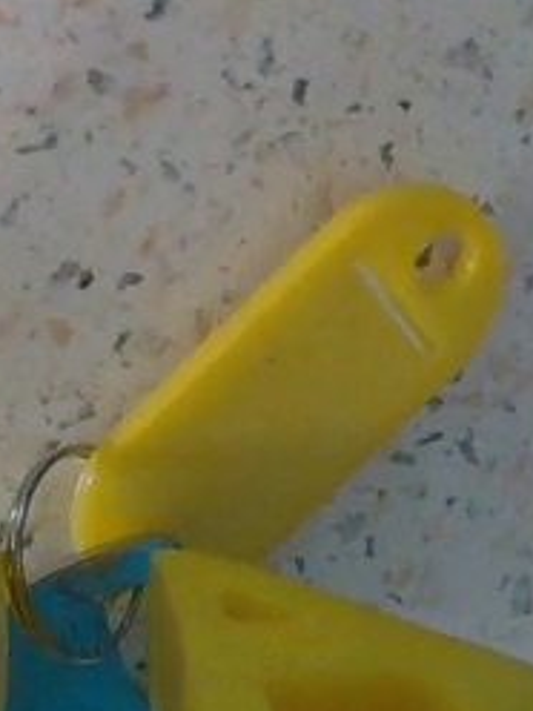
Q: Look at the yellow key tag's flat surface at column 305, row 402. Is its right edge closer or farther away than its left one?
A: farther away
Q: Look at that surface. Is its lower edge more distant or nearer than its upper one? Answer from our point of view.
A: more distant
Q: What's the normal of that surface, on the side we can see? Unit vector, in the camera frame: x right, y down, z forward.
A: (0.42, 0.29, -0.86)
